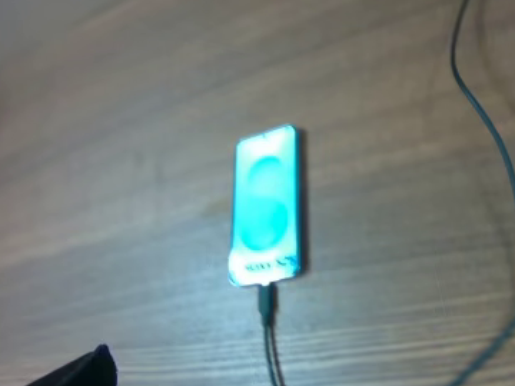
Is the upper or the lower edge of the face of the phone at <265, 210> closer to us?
lower

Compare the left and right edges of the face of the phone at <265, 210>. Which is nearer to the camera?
right

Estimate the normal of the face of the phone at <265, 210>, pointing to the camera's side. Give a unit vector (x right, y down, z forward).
[-0.58, -0.37, -0.73]

